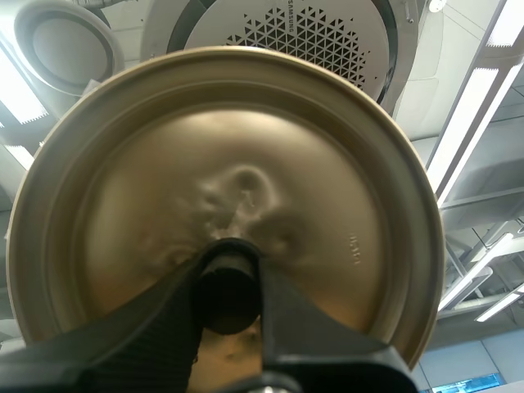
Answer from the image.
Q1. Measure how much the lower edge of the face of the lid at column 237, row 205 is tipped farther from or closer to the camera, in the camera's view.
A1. 7 deg farther

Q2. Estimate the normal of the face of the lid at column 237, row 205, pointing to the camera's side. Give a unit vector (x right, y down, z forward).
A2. x=-0.01, y=0.09, z=-1.00

